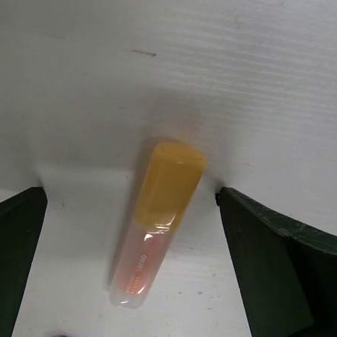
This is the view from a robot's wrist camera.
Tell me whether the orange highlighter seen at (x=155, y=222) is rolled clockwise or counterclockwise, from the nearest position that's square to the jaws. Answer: CW.
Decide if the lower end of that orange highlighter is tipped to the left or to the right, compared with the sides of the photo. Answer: Left.
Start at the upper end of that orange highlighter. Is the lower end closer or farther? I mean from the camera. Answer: Farther.
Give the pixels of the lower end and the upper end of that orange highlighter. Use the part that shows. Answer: (x=122, y=308) and (x=184, y=144)
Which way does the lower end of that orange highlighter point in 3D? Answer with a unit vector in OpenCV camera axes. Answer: (-0.28, 0.79, 0.55)
